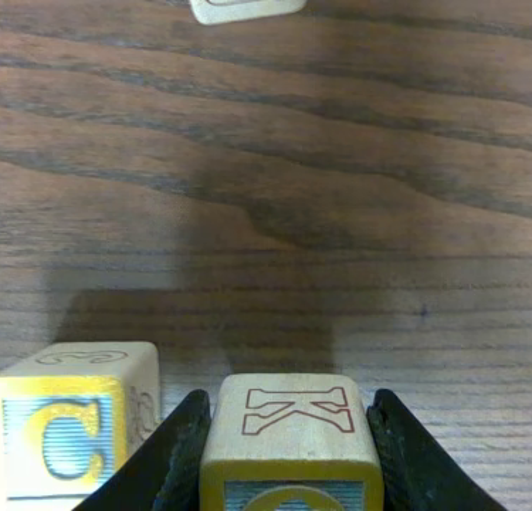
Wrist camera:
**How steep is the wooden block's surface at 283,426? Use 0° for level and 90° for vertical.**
79°

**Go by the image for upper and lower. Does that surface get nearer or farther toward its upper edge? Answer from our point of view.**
farther

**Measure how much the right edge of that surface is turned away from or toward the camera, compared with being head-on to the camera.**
2° toward

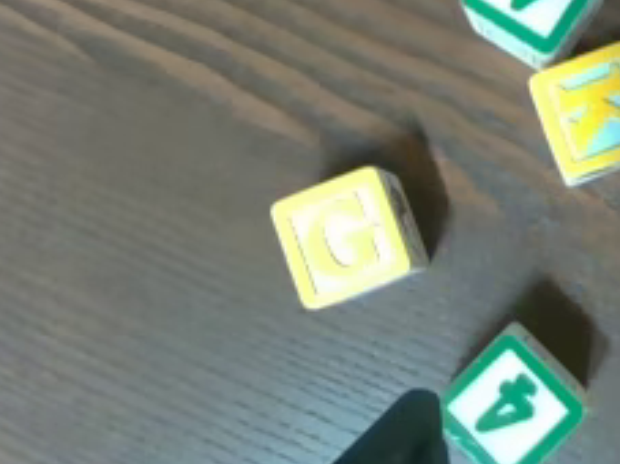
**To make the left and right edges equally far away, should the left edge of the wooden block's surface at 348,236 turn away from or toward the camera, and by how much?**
turn it 14° toward the camera

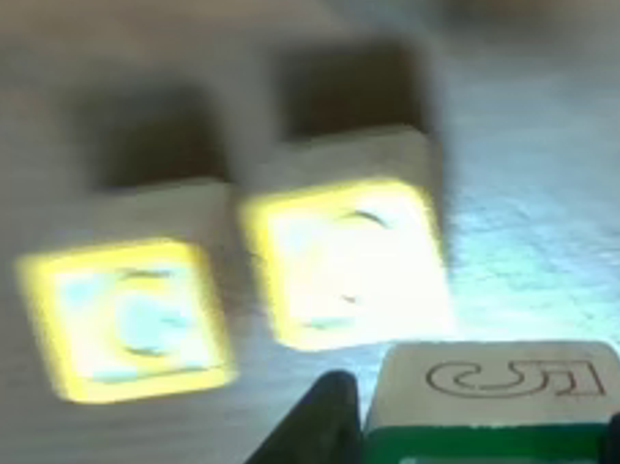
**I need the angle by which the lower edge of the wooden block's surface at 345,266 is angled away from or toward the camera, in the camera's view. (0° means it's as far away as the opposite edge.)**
26° away

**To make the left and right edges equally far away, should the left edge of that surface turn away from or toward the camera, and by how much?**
turn it 9° toward the camera

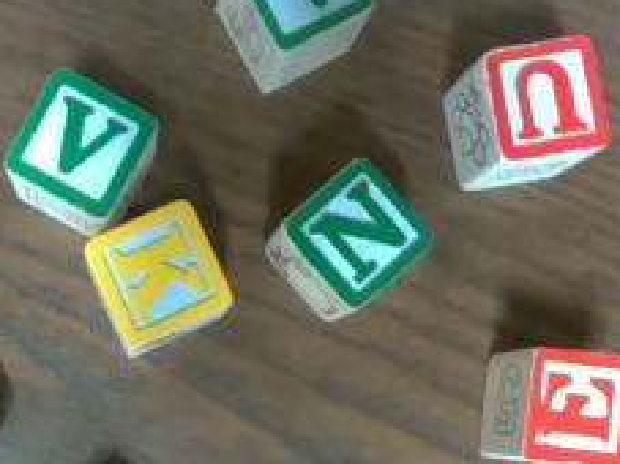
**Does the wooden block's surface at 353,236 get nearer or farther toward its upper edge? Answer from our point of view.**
farther

